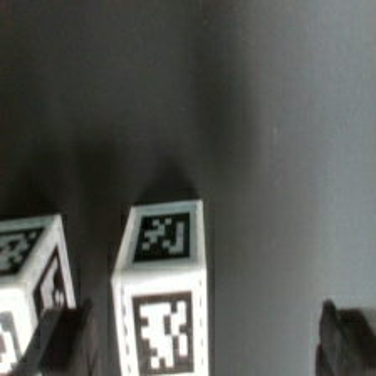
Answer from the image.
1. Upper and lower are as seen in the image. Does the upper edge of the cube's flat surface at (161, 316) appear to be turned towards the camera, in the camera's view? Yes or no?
Yes.
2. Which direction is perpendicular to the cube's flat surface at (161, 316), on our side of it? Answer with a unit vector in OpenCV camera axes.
[0.00, 0.38, -0.92]
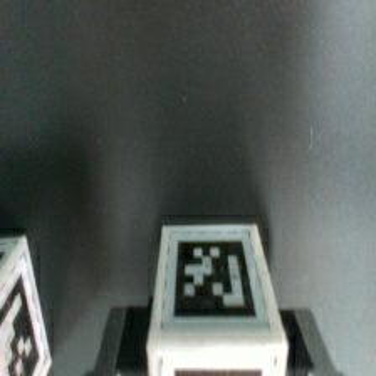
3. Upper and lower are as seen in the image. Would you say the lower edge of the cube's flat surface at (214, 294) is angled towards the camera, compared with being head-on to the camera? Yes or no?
Yes.
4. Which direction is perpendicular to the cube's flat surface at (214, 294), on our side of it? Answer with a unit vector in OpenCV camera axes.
[0.00, -0.88, -0.48]
